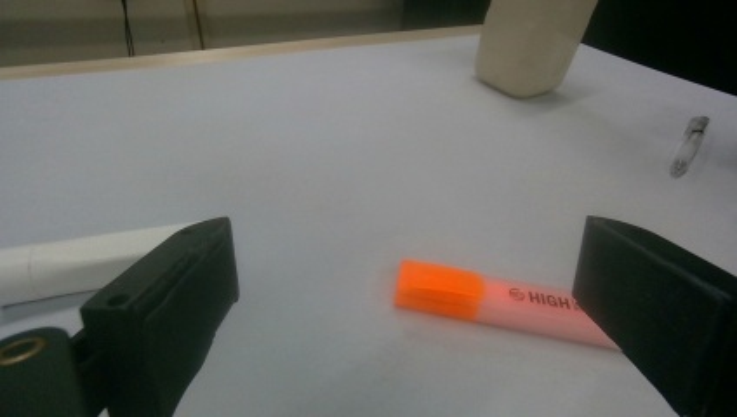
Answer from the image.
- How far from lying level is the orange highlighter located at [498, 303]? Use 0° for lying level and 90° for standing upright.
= 0°
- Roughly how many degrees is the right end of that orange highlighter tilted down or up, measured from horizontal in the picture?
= down by 13°
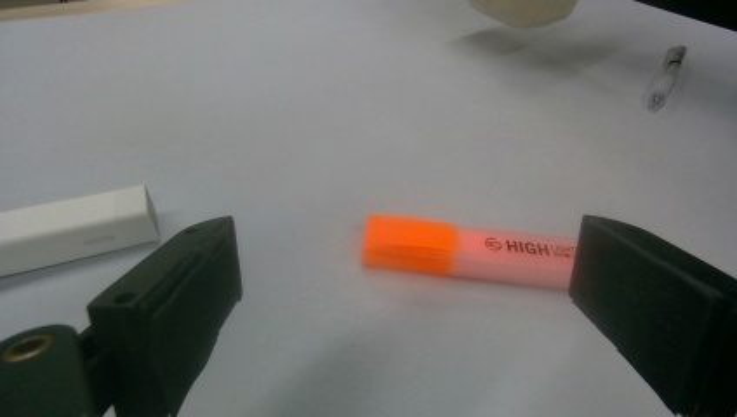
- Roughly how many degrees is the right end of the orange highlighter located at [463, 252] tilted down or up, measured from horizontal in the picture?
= down by 7°
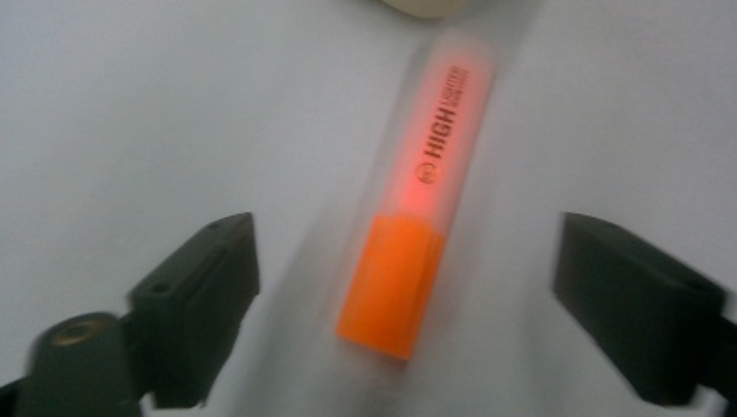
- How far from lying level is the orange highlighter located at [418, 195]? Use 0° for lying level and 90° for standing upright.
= 1°
